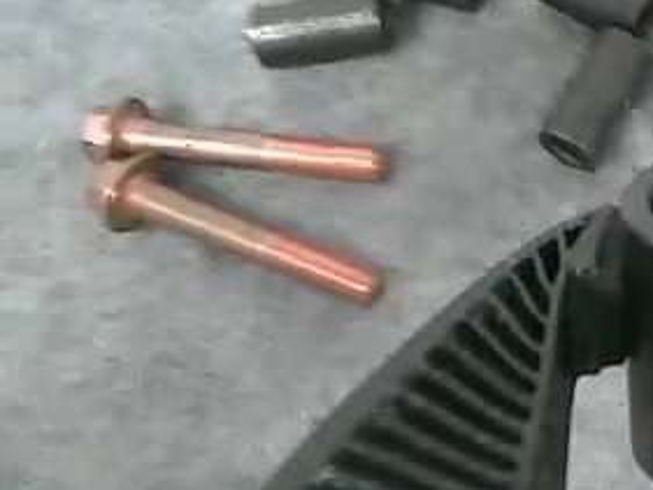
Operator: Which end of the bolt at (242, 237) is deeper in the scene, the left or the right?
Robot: Left.
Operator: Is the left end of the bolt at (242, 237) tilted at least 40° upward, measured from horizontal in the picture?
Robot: No.
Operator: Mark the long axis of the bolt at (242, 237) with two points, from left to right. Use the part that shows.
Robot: (90, 179) and (381, 290)
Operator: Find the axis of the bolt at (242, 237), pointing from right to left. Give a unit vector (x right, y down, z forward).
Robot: x=-0.84, y=-0.36, z=0.40
